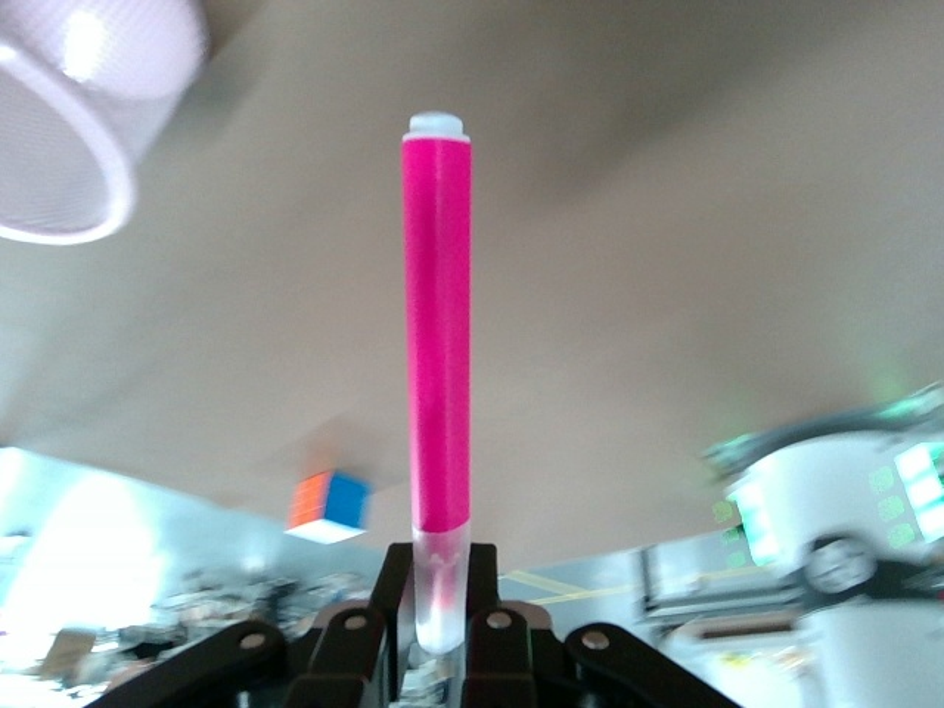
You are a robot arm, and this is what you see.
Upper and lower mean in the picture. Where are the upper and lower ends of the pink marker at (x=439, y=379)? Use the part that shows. (x=437, y=112) and (x=442, y=654)
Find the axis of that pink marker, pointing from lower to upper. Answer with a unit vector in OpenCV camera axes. [0.01, -0.92, -0.38]
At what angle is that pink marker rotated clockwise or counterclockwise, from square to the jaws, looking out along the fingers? clockwise by 2 degrees
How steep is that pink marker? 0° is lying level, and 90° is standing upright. 33 degrees
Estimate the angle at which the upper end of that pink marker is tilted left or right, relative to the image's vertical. 0 degrees
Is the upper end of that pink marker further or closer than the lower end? closer
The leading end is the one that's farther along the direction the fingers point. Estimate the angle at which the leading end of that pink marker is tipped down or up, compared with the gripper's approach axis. down by 72 degrees
